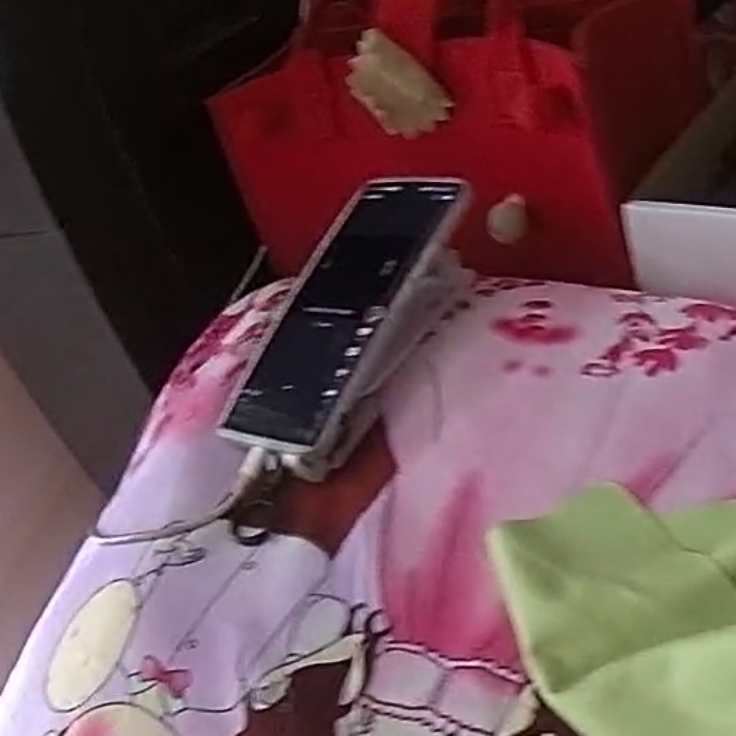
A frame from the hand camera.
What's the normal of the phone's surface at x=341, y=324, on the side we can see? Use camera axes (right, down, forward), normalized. x=-0.48, y=-0.56, z=-0.68
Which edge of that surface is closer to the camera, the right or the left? right
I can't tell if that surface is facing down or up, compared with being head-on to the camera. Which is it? up
